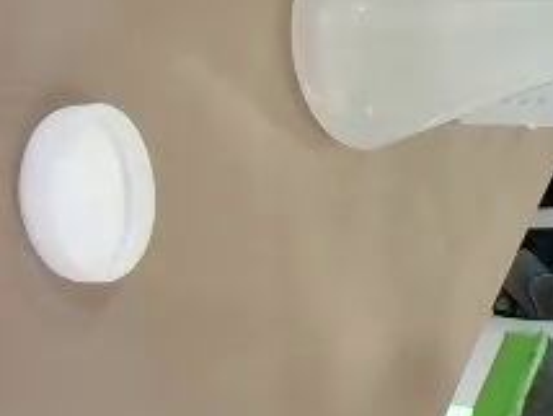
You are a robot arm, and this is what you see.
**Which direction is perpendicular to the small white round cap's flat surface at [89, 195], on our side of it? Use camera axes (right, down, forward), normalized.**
(0.85, -0.08, -0.52)

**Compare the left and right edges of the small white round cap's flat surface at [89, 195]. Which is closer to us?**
left

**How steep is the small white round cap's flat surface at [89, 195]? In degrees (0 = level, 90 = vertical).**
2 deg

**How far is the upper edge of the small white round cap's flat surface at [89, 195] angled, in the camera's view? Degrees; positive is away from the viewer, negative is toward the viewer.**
6

